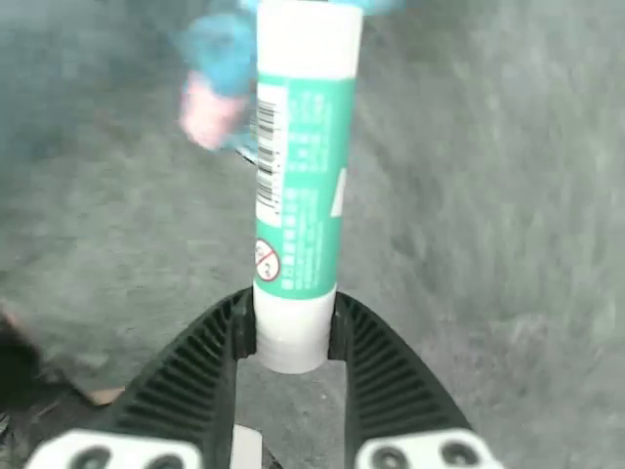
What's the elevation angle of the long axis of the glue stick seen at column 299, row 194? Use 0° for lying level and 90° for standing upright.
17 deg

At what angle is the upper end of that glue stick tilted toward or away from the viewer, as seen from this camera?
24 deg toward

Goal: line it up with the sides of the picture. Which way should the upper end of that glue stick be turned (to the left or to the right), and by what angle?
turn it 3 deg left

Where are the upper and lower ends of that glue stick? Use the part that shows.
column 310, row 0 and column 289, row 373

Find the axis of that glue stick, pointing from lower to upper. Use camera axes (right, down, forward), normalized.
x=0.07, y=-0.90, z=-0.43

